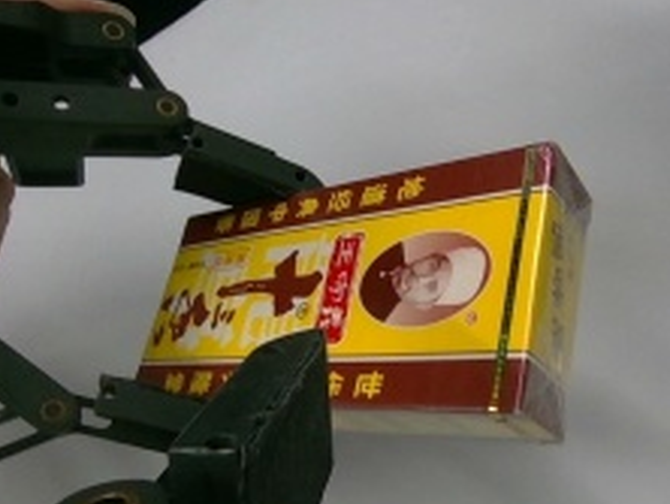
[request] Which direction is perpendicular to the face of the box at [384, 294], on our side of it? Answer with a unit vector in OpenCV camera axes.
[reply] [-0.63, -0.45, -0.64]
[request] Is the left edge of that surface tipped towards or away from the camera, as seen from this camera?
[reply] Away
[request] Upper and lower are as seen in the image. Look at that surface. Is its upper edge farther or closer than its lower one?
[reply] Farther
